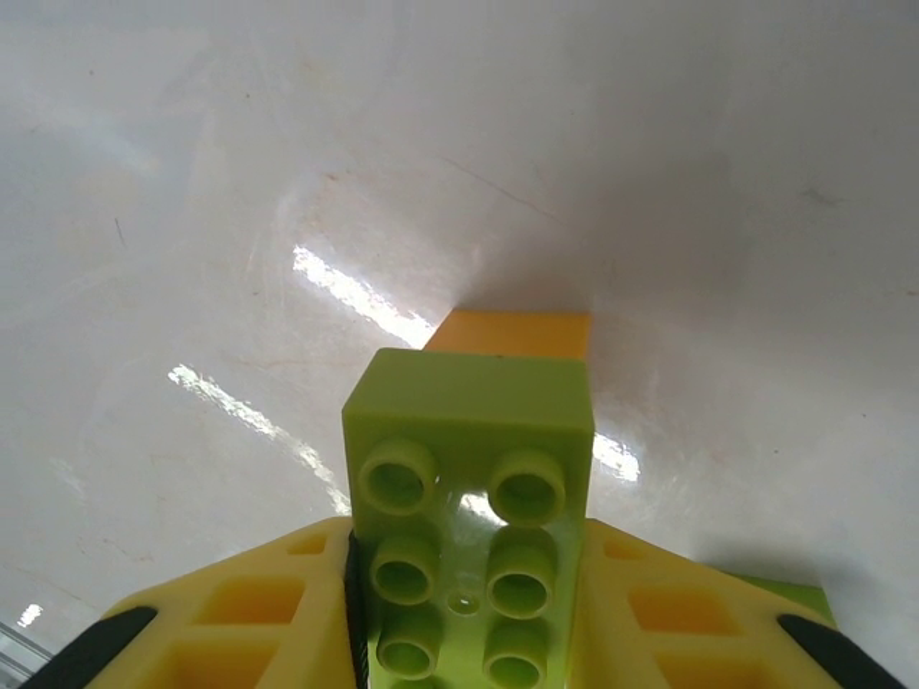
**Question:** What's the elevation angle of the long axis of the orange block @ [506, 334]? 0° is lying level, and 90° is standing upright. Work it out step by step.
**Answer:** Ends: left [424, 329]; right [589, 338]
Axis, right to left (right, down, forward): (-0.98, -0.05, 0.19)
Up: (-0.26, 0.44, -0.86)
Result: 4°

